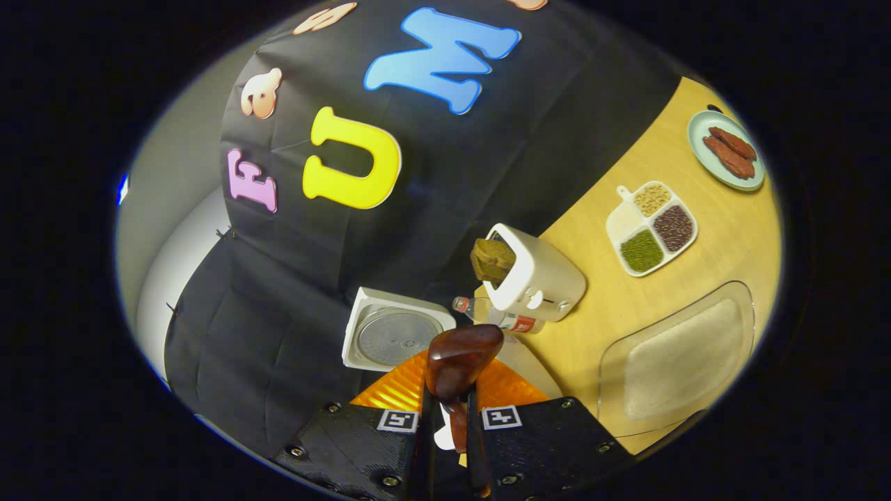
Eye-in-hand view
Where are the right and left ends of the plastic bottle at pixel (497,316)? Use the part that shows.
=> (541,330) and (453,301)
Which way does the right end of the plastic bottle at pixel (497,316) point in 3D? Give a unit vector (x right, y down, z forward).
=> x=0.89, y=0.43, z=0.15
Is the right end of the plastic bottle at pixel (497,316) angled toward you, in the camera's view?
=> No.
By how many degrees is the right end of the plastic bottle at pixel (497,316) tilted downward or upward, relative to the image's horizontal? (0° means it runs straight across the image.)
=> 19 deg down.
